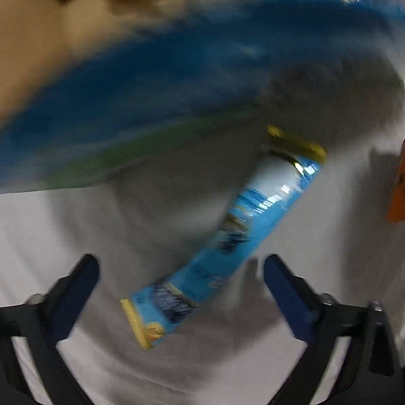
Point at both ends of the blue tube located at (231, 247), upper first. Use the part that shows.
(306, 136) and (139, 344)
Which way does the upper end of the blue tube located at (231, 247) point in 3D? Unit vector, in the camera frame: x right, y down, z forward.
x=0.60, y=-0.80, z=-0.05
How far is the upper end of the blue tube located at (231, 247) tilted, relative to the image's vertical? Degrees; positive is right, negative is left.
39
